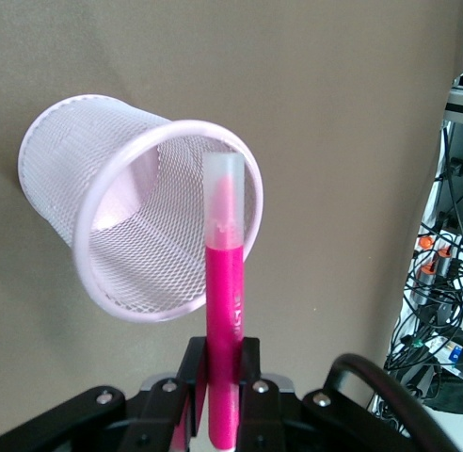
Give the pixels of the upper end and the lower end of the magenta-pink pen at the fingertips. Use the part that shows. <225, 153> and <222, 450>
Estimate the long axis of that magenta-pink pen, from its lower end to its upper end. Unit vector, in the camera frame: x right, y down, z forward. [0.01, -0.98, -0.19]
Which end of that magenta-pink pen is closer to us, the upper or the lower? The upper end.
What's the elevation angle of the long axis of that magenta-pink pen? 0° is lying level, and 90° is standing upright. 14°.
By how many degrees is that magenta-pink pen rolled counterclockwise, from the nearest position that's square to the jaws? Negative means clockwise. -2
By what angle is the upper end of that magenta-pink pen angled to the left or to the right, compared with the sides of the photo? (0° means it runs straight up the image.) 1° to the right.
